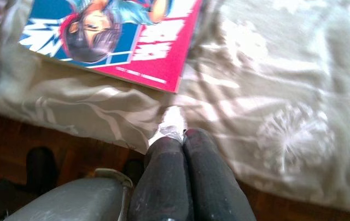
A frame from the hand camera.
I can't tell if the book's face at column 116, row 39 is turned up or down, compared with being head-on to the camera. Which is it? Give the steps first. Normal (right, down, forward): x=0.06, y=-0.10, z=-0.99
Result: Up
